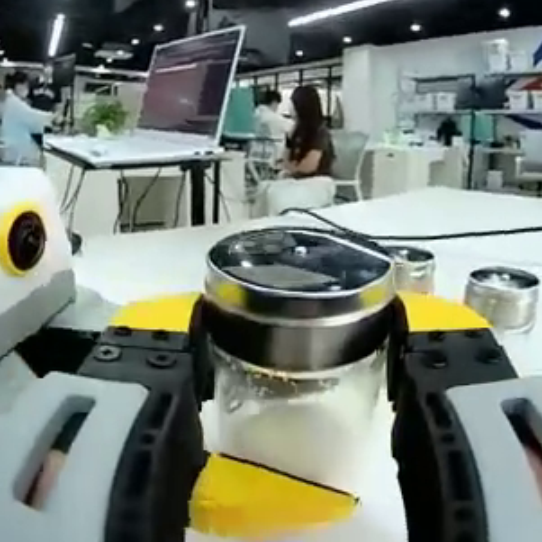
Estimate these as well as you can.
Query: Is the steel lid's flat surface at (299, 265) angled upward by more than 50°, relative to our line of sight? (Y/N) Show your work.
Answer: Normal (right, down, forward): (0.03, -0.89, -0.46)
Result: Y
